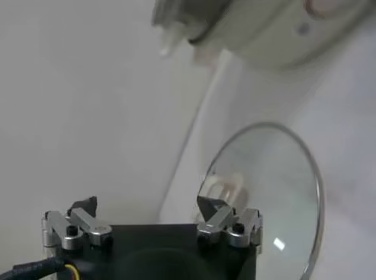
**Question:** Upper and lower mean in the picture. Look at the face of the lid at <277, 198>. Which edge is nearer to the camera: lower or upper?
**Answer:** the lower edge

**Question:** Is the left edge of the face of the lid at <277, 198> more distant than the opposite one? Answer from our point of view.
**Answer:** yes

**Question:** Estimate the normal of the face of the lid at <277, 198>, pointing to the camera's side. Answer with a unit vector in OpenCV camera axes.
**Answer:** (-0.88, -0.31, -0.35)

